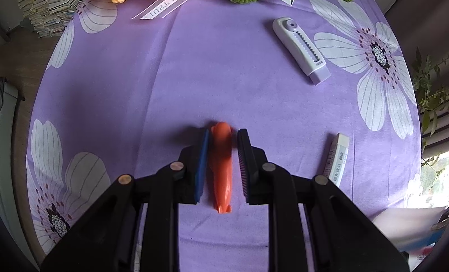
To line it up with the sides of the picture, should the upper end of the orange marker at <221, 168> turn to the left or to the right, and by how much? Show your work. Ends: upper <220, 121>; lower <223, 213>
Result: turn it 2 degrees to the right
